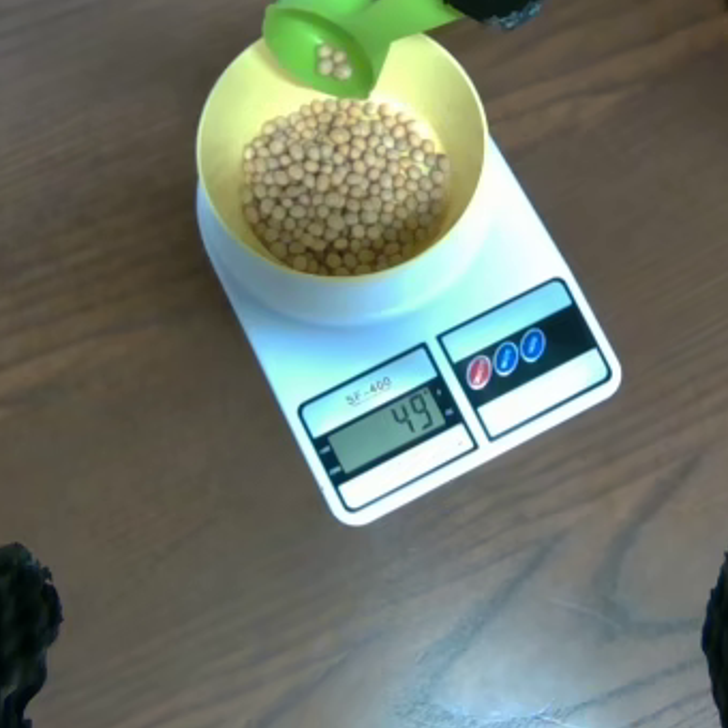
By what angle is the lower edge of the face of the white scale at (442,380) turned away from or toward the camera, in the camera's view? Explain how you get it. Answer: Normal (right, down, forward): x=0.02, y=-0.11, z=-0.99
Result: toward by 5 degrees
